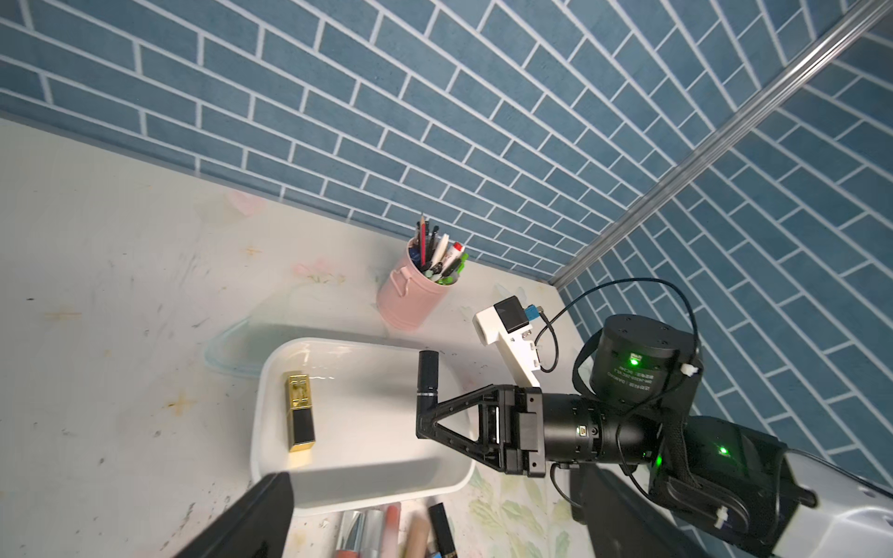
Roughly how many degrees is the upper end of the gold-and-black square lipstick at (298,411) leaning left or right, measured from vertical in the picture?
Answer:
5° left
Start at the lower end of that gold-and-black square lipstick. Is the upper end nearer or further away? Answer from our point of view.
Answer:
further away
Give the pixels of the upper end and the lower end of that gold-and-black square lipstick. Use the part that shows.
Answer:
(295,374) and (302,450)
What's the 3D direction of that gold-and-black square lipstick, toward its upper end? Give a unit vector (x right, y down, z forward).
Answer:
(-0.32, -0.79, 0.53)
